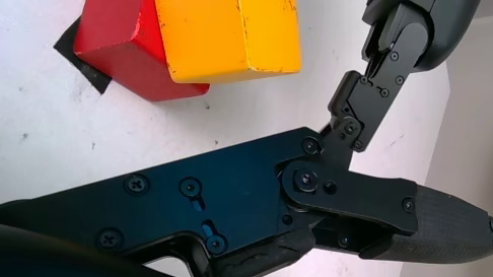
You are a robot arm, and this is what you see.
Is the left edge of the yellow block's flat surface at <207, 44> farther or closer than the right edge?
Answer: Farther.
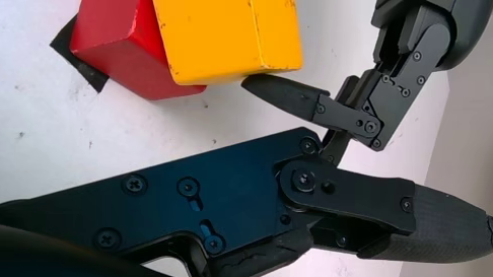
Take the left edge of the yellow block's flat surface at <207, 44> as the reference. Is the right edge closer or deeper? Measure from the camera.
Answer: Closer.
